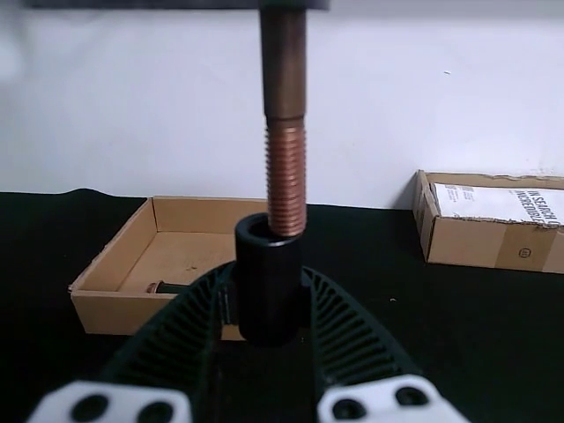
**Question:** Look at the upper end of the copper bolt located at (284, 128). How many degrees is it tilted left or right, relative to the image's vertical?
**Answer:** Left by 1°.

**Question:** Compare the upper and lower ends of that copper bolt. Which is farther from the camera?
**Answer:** Lower.

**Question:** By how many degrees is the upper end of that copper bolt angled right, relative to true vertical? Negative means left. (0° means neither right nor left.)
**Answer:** -1

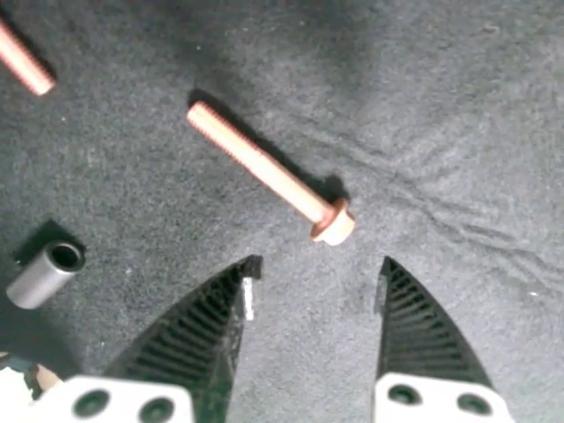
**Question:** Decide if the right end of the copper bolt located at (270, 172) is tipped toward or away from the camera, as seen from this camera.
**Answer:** Away.

